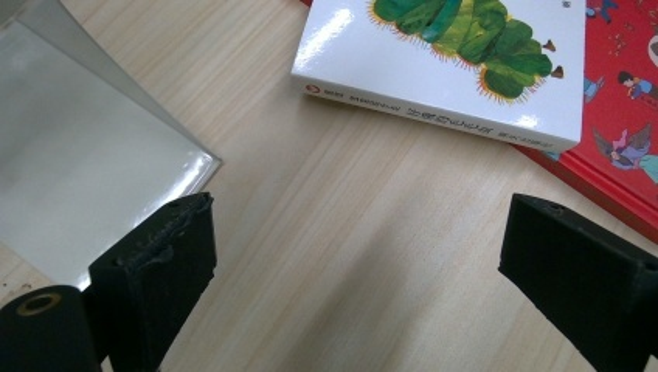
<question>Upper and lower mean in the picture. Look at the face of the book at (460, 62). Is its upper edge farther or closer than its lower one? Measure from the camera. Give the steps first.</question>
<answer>Normal (right, down, forward): (0.04, -0.25, -0.97)
Result: farther</answer>
